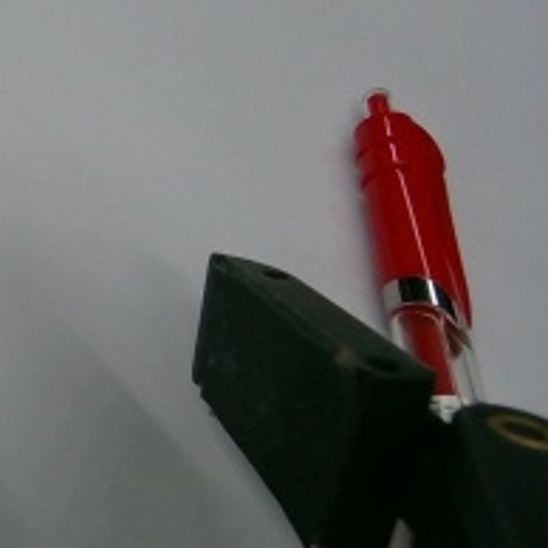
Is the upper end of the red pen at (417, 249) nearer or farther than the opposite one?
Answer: farther
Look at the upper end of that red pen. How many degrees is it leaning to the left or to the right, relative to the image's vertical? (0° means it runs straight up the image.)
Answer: 13 degrees left
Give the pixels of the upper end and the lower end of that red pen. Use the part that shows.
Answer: (382, 89) and (455, 419)
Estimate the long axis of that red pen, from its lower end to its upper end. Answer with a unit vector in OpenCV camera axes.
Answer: x=-0.06, y=-0.88, z=0.47
